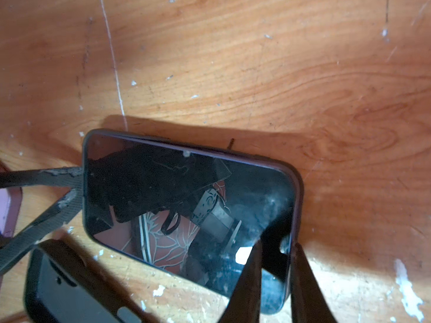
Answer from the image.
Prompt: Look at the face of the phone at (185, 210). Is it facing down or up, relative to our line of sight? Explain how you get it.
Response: Normal (right, down, forward): [-0.55, 0.18, -0.82]
Result: Down.

